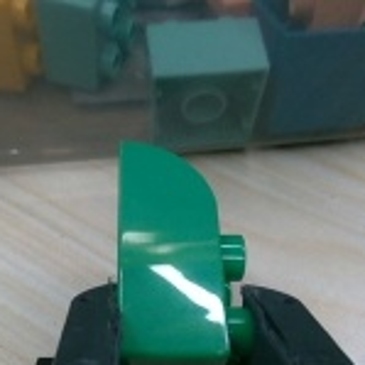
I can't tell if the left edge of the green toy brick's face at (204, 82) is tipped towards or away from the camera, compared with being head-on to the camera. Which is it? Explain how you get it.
Normal (right, down, forward): (0.15, 0.79, -0.59)
Result: Towards
